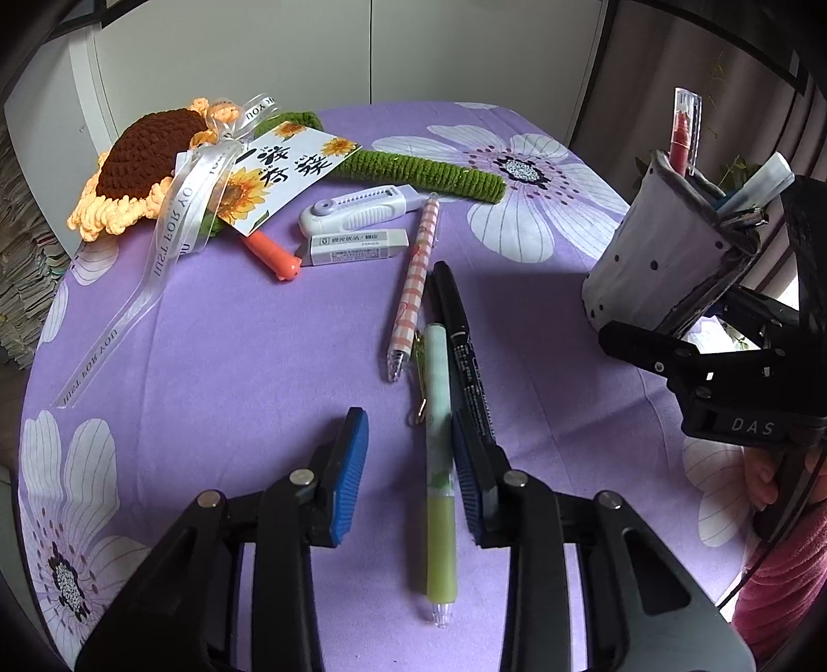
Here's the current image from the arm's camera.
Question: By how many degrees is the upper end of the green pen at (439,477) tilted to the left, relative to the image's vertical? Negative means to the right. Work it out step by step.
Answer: Ends: upper (432,323); lower (443,627)
Result: 2

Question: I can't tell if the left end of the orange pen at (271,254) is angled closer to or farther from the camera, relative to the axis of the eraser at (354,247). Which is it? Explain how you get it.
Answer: Ends: left (245,232); right (297,276)
Axis, right to left (right, down, forward): (-0.77, -0.58, 0.25)
Other ends: left (301,254); right (408,242)
Other axis, right to left: (-0.98, 0.12, -0.15)
Result: Farther.

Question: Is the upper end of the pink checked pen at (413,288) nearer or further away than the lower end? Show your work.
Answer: Ends: upper (435,194); lower (392,382)
Axis, lower to upper (right, down, forward): (0.17, -0.84, 0.51)
Result: Further away.

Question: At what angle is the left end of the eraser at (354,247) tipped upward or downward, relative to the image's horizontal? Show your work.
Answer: Ends: left (301,254); right (408,242)
Result: Down by 6 degrees.

